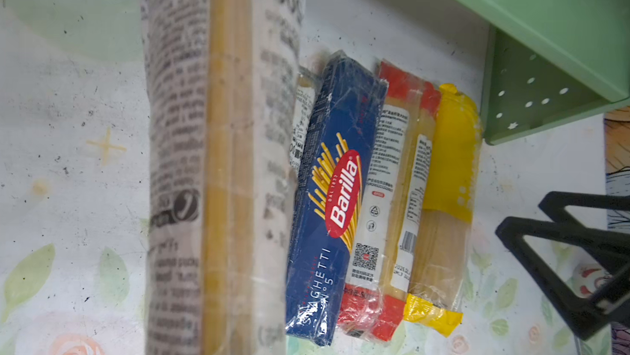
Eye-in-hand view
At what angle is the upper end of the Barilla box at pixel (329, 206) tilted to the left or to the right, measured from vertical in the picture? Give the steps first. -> Ends: upper (357, 51); lower (305, 340)
Result: 10 degrees to the right
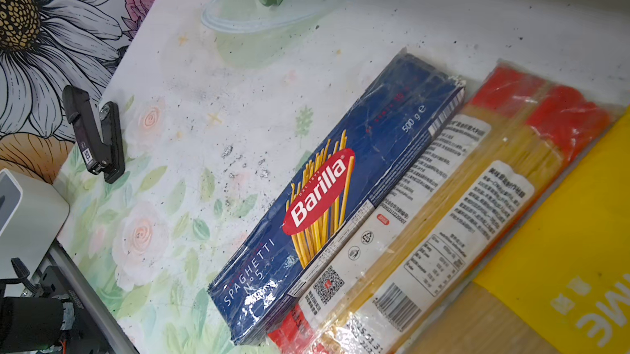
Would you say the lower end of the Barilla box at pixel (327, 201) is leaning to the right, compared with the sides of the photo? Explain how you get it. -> Ends: lower (223, 333); upper (439, 58)
Result: No
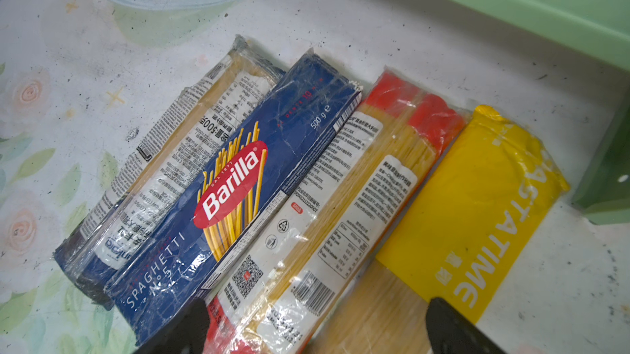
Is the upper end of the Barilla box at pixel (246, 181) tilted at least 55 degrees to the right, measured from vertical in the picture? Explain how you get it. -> Ends: upper (340, 64); lower (123, 335)
Result: No
